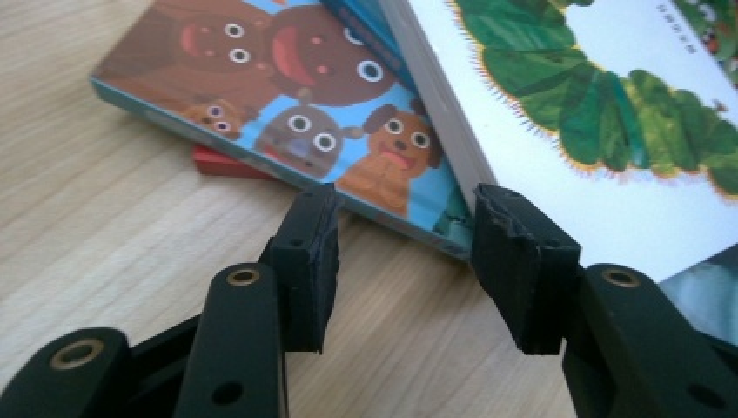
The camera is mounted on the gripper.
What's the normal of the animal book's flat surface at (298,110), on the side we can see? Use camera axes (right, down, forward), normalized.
x=0.27, y=-0.32, z=-0.91
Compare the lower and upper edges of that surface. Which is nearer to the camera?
The lower edge.
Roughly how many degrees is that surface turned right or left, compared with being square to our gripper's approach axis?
19 degrees right.
